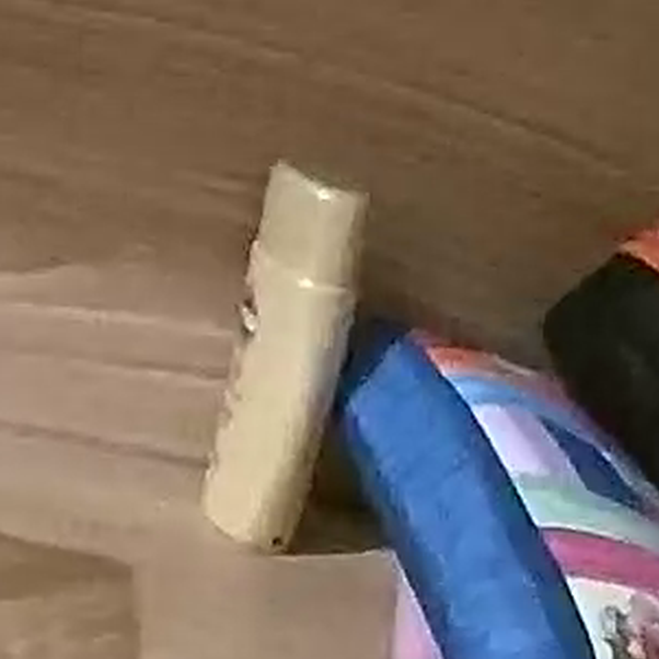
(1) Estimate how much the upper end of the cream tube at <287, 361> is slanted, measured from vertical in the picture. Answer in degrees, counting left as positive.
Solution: -13
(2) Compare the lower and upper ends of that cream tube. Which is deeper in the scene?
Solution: The lower end
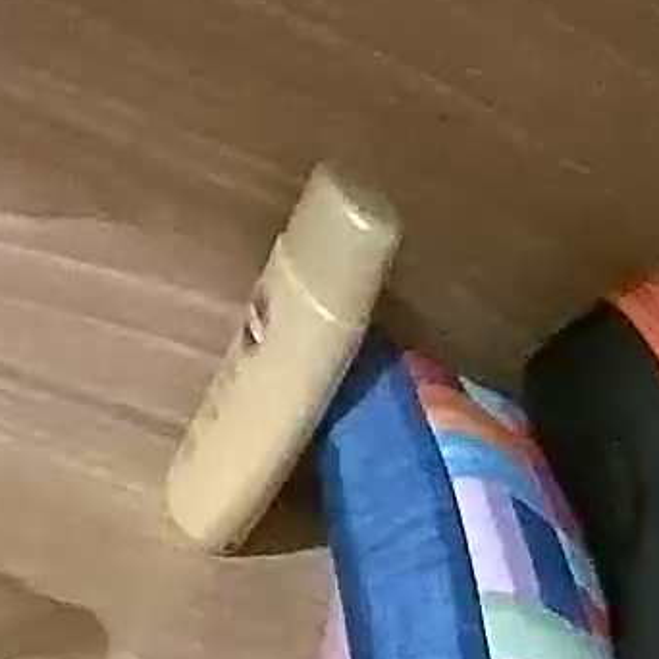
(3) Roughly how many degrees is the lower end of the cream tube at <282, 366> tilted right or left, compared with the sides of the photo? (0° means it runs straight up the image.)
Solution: 27 degrees left
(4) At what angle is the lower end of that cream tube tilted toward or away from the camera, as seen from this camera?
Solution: 27 degrees away from the camera
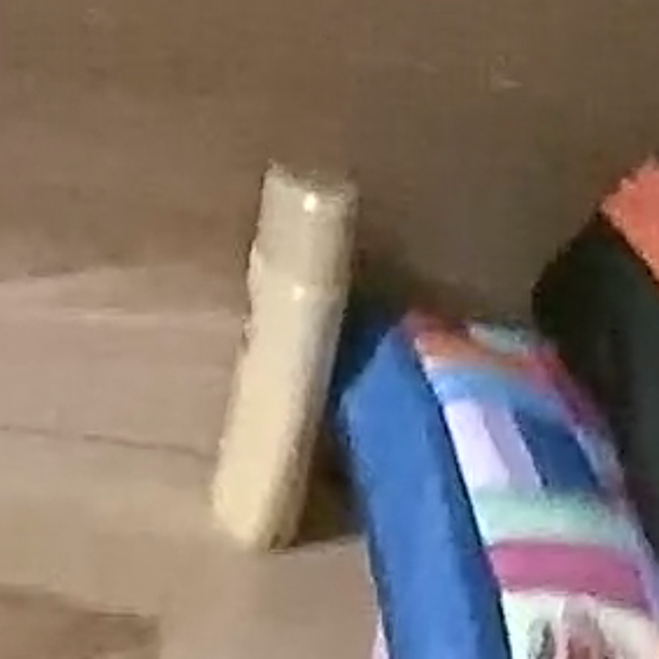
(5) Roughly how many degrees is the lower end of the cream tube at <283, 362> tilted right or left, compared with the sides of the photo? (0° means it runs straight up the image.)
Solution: 9 degrees left
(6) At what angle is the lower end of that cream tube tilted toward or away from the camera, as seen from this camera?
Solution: 25 degrees away from the camera
